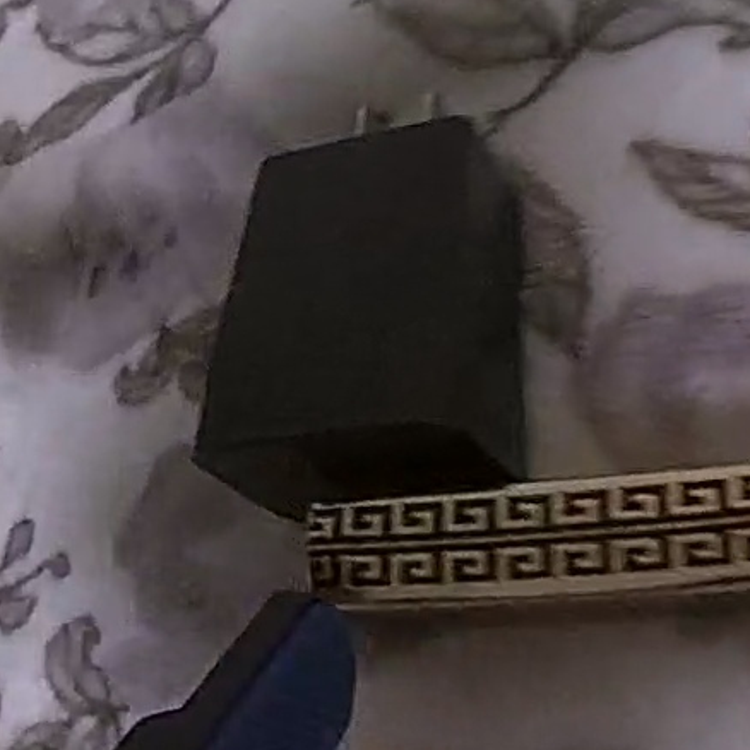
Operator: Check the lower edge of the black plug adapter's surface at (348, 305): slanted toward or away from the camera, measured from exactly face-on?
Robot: toward
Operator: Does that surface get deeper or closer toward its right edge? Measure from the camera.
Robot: closer
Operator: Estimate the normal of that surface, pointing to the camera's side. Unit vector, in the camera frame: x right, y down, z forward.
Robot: (-0.45, -0.46, -0.77)
